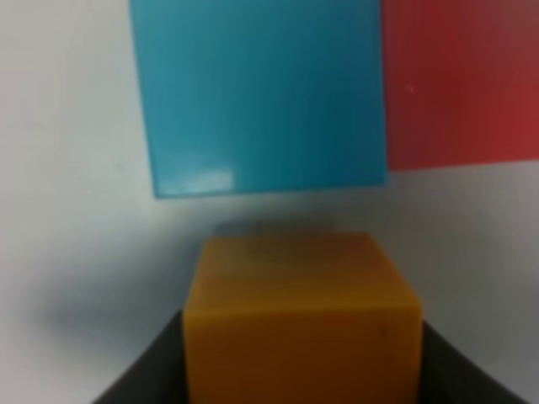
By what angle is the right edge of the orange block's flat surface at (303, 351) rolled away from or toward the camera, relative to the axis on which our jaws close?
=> away from the camera by 1°
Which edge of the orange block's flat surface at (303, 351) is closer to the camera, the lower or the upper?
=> the upper edge
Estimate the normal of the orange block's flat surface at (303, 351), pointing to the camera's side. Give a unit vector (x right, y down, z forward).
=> (0.04, 0.24, -0.97)
